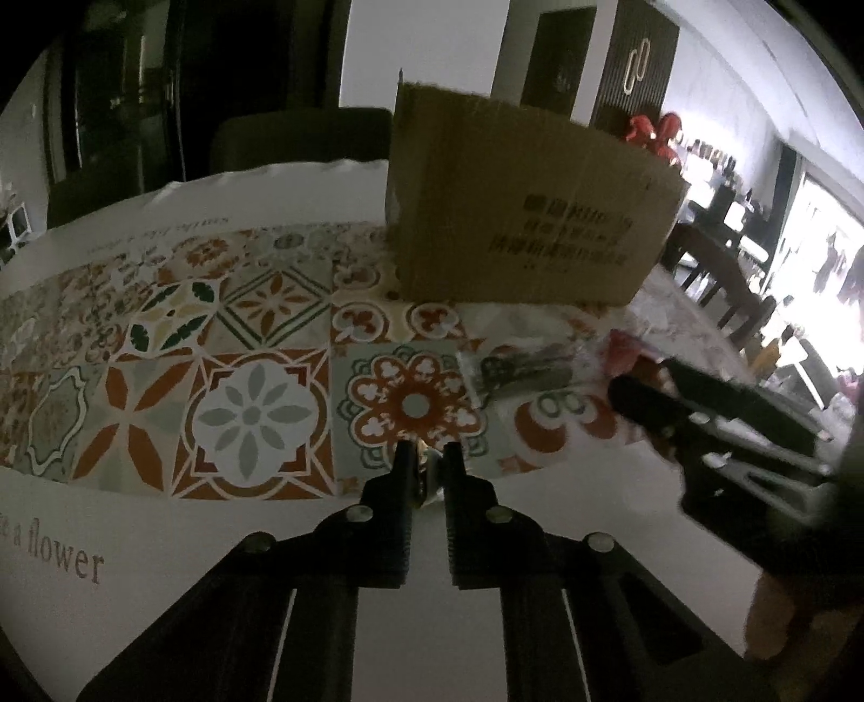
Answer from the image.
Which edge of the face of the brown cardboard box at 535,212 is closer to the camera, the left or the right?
Left.
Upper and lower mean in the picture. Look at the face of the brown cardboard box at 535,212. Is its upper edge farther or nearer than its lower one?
Nearer.
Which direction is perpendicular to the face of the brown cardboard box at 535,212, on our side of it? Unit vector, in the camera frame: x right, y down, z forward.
(0.20, 0.74, -0.64)
